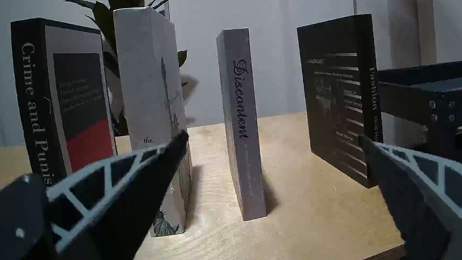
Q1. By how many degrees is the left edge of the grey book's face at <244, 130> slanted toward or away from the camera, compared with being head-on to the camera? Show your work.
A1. Normal (right, down, forward): (0.05, 0.29, -0.96)
Result: 6 degrees toward

